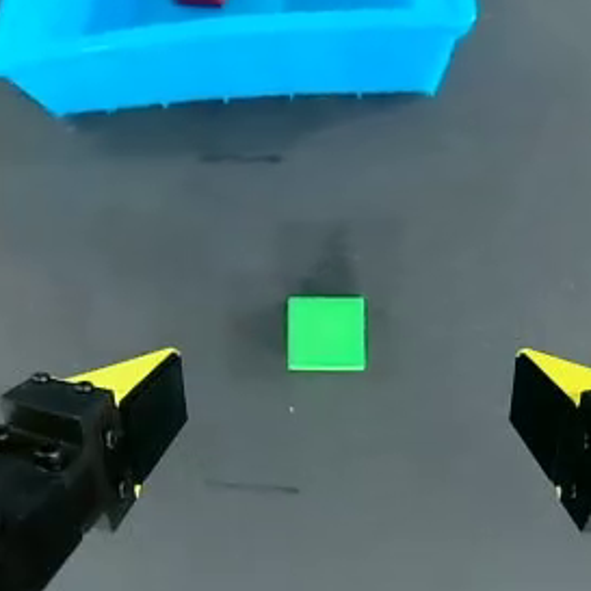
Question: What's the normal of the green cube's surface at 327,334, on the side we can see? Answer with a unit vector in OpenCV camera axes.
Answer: x=-0.10, y=-0.06, z=-0.99

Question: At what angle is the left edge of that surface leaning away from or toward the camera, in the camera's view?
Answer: away by 2 degrees

